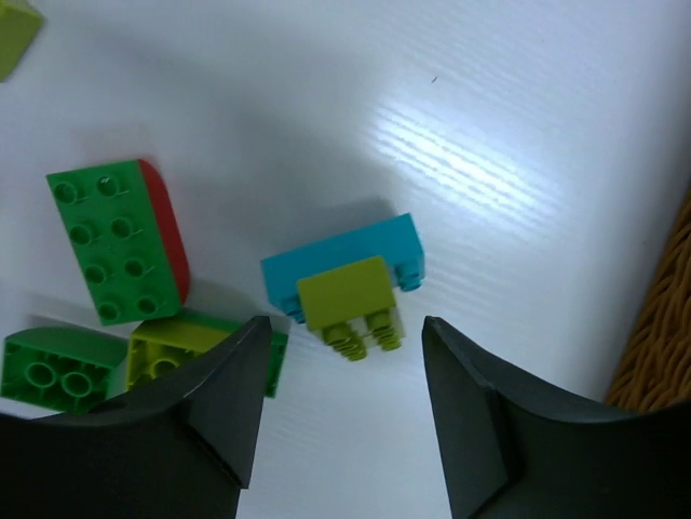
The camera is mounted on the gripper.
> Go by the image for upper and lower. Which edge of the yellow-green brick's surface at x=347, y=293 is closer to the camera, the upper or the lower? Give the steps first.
Normal (right, down, forward): x=-0.16, y=-0.36, z=-0.92
Result: the lower edge
